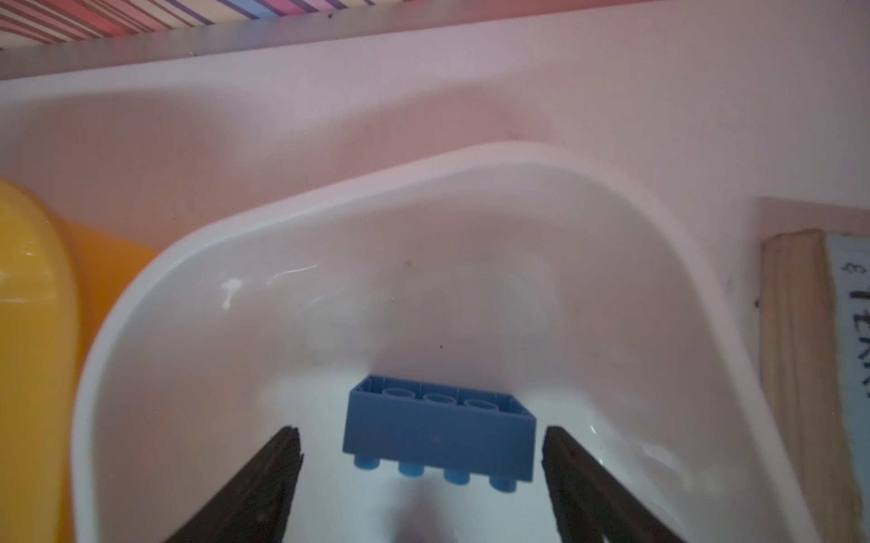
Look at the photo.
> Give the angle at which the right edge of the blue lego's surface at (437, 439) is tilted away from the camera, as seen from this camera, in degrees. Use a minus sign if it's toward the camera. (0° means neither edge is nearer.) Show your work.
Normal (right, down, forward): (-0.01, -0.13, -0.99)
Result: 0
